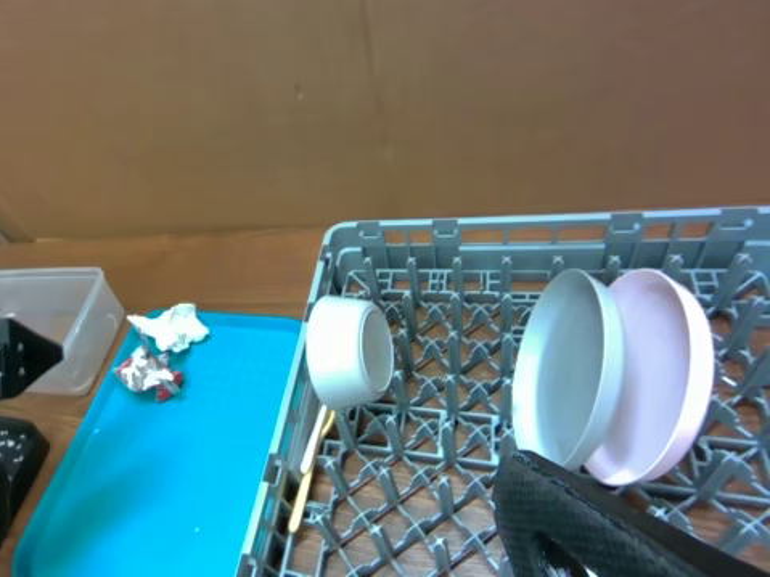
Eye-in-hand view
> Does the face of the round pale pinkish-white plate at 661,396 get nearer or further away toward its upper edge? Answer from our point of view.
Further away
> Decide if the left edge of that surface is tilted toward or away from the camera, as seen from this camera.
Away from the camera
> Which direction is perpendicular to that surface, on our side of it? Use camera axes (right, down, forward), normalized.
[-0.97, -0.24, 0.01]
